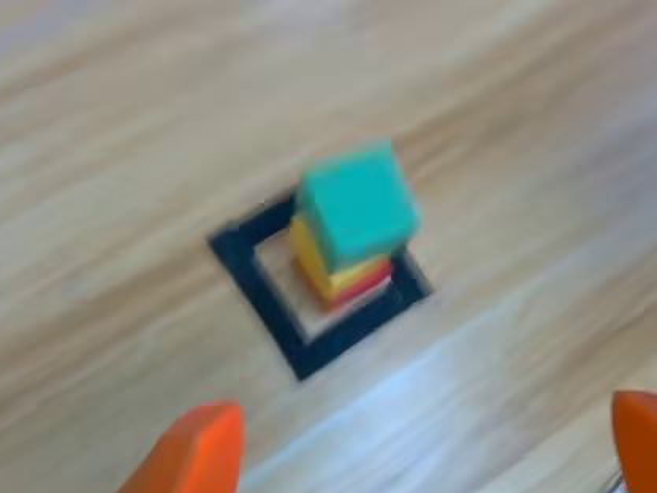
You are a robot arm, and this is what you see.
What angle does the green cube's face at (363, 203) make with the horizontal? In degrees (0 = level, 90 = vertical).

2°.

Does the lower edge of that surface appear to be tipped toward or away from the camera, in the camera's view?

Toward.

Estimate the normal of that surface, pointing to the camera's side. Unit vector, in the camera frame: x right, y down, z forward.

(0.07, -0.25, -0.97)

